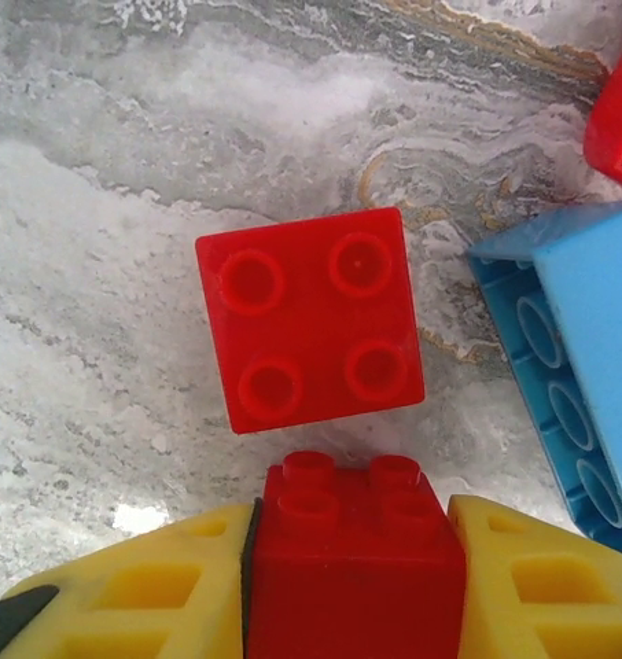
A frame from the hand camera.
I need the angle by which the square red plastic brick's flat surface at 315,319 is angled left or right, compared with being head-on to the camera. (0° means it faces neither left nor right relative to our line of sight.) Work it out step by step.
Normal (right, down, forward): (0.02, 0.15, -0.99)
Result: 1 deg right
